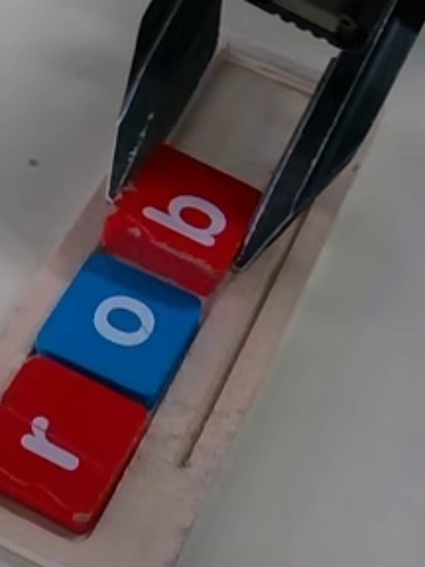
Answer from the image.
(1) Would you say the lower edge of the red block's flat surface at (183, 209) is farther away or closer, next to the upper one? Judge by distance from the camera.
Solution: closer
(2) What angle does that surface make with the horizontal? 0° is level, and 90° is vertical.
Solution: 2 degrees
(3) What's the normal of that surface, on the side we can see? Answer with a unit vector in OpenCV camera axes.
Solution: [0.19, -0.59, -0.79]
